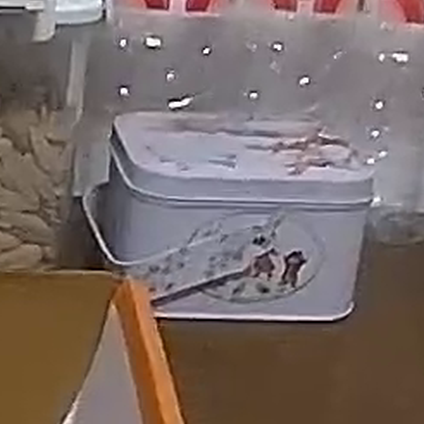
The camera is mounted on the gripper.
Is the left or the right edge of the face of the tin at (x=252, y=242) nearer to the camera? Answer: Left
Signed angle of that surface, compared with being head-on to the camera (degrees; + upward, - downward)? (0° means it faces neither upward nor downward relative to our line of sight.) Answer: -20
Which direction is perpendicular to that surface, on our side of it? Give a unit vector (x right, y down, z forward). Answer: [0.27, 0.31, -0.91]
